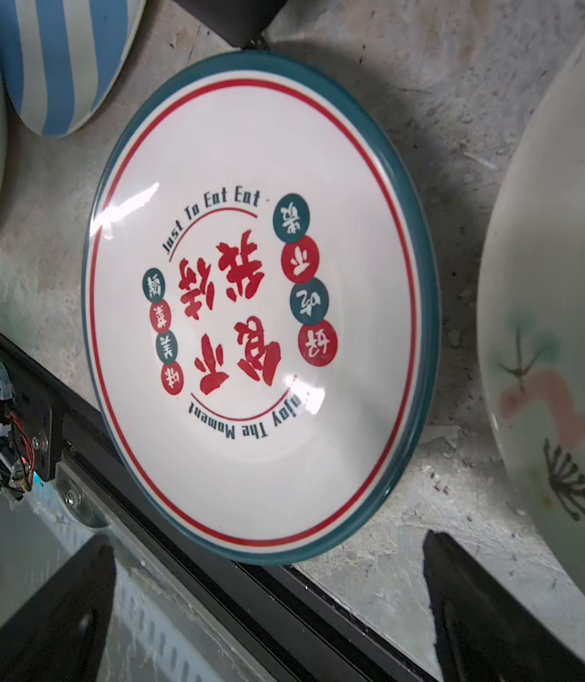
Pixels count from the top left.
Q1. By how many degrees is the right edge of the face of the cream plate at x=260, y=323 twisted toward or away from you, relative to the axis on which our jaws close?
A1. 37 degrees toward

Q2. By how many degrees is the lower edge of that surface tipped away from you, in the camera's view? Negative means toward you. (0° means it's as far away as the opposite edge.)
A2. 5

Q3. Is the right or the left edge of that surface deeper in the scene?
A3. left

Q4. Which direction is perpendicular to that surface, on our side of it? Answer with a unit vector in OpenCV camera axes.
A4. [-0.55, 0.10, -0.83]

